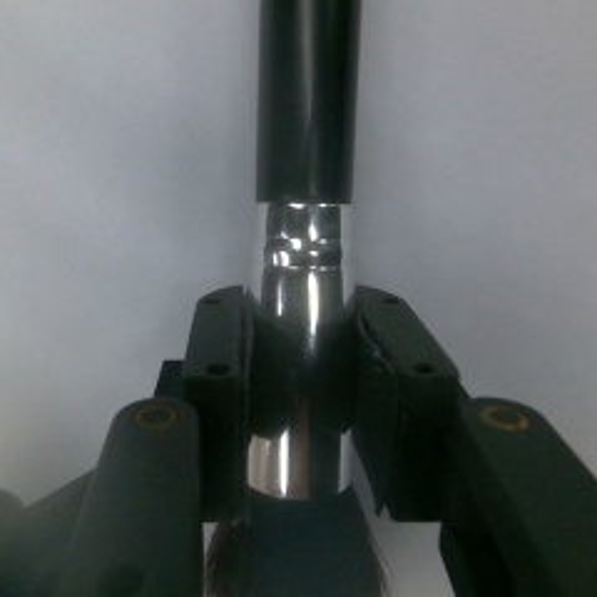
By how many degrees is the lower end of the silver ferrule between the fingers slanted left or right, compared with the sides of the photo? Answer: 1° right
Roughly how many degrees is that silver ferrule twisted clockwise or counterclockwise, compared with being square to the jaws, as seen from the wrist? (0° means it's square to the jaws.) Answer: 3° counterclockwise
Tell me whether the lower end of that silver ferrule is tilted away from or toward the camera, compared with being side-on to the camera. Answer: Away from the camera
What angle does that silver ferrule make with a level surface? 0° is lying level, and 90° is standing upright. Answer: 2°
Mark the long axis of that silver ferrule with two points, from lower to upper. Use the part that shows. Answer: (x=305, y=499) and (x=298, y=205)
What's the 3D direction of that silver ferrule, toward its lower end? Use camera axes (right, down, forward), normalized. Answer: (0.02, 0.98, 0.18)
